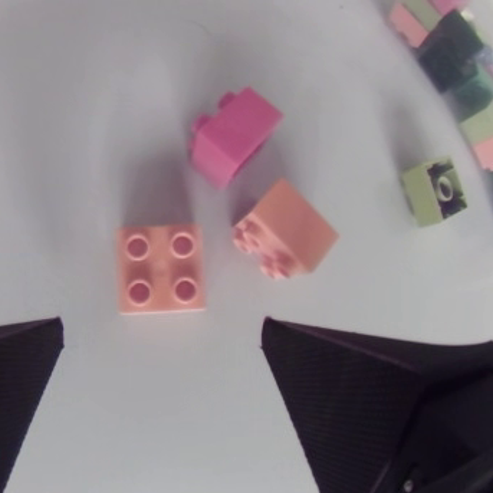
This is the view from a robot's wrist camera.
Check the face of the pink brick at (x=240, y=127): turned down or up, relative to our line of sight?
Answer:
Up.
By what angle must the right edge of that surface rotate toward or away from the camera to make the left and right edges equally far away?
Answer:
Turn it 15° toward the camera.
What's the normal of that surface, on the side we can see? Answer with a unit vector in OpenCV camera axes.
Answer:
x=0.25, y=-0.13, z=-0.96
